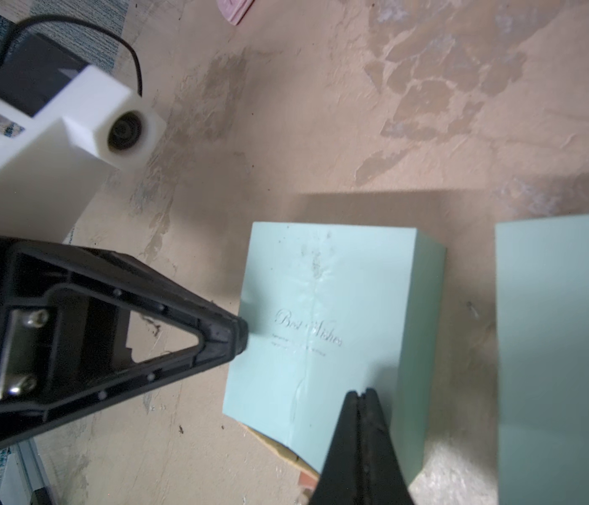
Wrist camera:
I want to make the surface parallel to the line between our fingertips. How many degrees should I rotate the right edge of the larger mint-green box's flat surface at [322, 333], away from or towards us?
turn it away from us by 32°
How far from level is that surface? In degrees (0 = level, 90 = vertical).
1°
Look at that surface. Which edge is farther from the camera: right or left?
left
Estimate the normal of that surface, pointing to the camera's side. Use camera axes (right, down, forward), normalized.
x=-0.71, y=-0.17, z=-0.69
